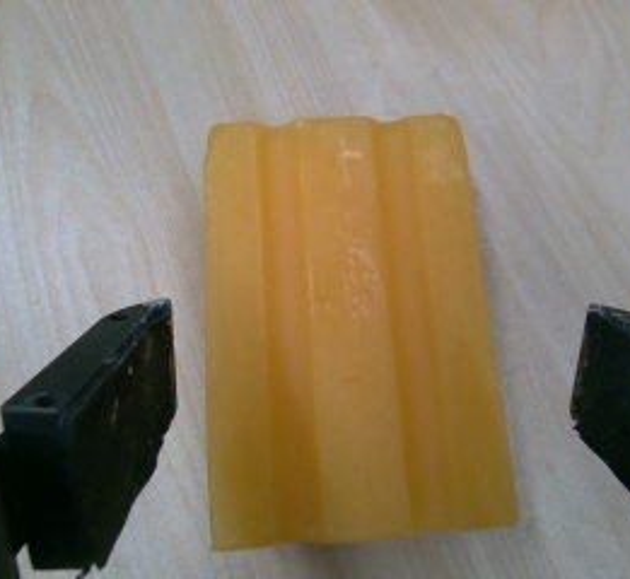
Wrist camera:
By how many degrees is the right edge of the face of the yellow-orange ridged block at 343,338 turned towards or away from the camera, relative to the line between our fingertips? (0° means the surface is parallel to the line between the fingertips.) away from the camera by 2 degrees
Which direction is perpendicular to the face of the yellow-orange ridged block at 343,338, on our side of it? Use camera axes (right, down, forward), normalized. [0.02, -0.22, -0.97]
